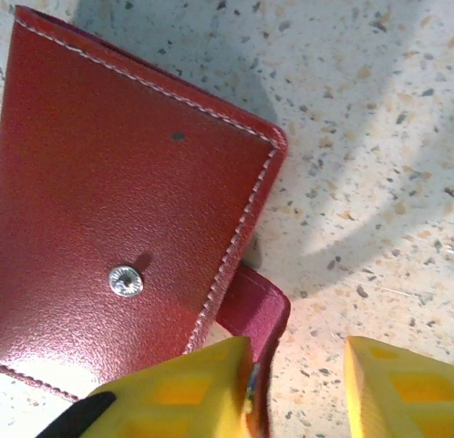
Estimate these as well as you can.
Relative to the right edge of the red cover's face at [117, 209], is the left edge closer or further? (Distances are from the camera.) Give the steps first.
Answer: Normal (right, down, forward): [-0.26, 0.22, -0.94]
Result: further
